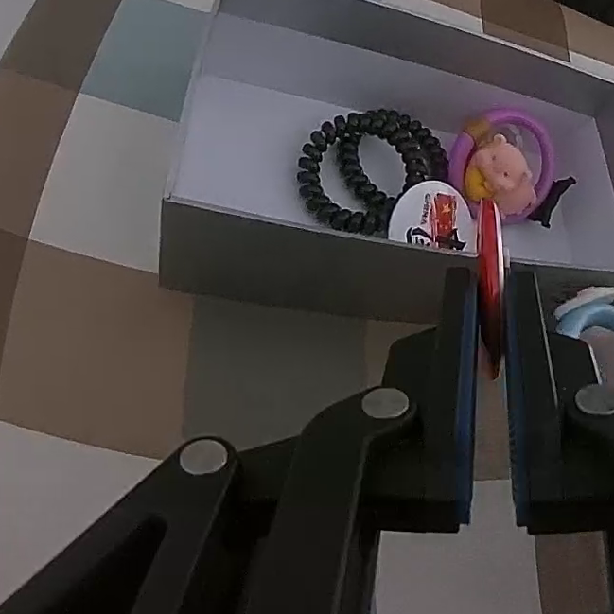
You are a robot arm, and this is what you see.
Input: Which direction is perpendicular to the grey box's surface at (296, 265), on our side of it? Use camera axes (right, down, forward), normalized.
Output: [-0.04, 0.94, -0.34]
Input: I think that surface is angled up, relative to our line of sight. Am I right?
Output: No
